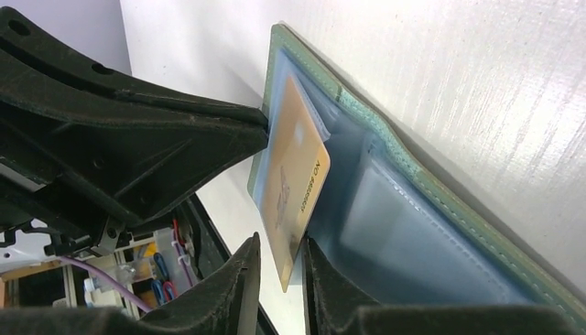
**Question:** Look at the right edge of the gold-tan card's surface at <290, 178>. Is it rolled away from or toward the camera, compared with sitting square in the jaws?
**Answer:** Toward the camera

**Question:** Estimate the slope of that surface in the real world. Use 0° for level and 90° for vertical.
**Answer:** 12°

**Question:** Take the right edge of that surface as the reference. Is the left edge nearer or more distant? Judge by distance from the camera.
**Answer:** More distant

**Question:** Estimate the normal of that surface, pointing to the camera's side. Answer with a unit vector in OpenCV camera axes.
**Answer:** (-0.93, 0.03, -0.36)

